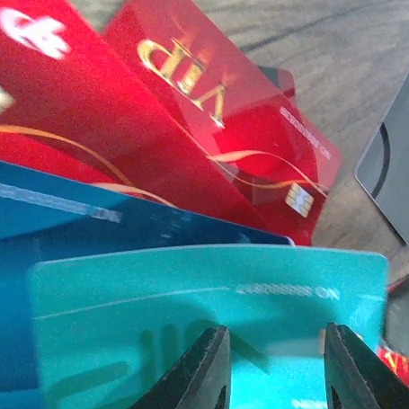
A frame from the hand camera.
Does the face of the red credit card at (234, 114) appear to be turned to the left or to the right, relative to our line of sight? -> To the right
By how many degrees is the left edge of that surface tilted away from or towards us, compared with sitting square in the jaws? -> 40 deg towards us
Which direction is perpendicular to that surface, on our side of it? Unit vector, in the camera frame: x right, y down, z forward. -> (0.47, -0.06, -0.88)
